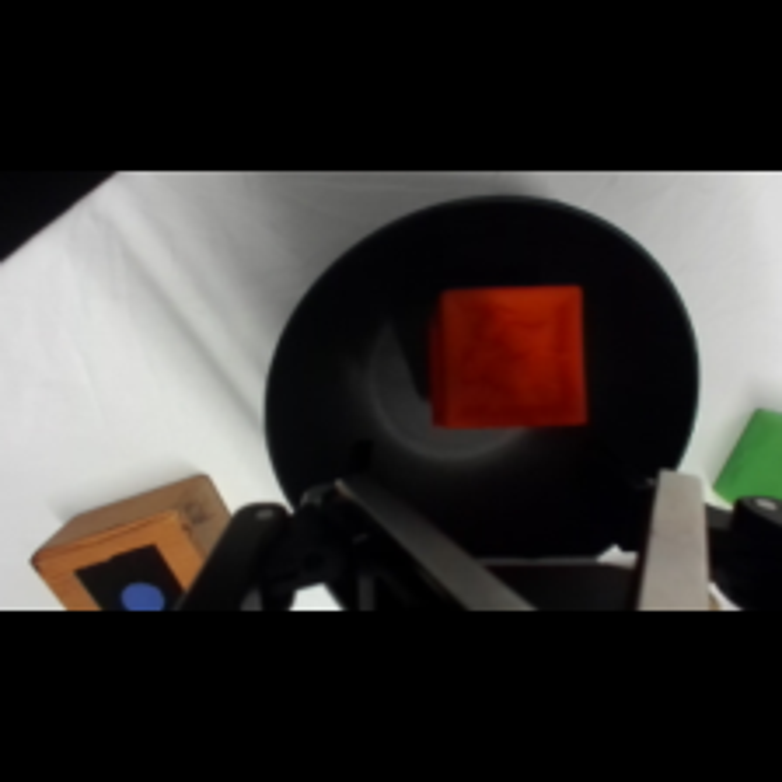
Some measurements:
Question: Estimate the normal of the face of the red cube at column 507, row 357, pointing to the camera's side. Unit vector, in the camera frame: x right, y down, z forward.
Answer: [-0.01, 0.13, -0.99]

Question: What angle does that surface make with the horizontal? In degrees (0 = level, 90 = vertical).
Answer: 10 deg.

